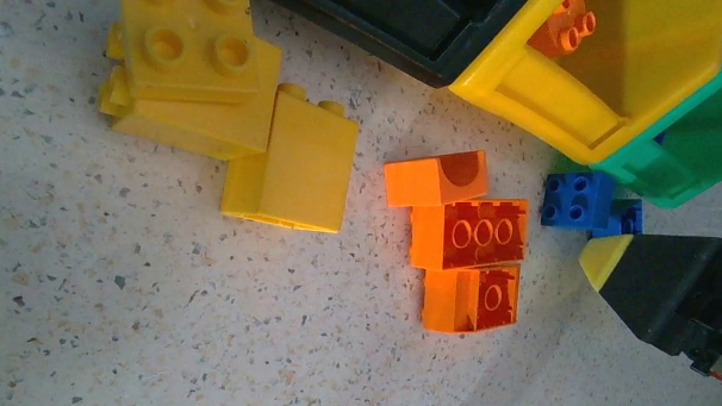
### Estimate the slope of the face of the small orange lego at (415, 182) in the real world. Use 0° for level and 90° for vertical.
90°.

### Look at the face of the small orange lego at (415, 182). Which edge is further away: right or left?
Left.

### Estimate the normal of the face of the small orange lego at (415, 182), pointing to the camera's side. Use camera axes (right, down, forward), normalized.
[-0.78, 0.13, -0.62]

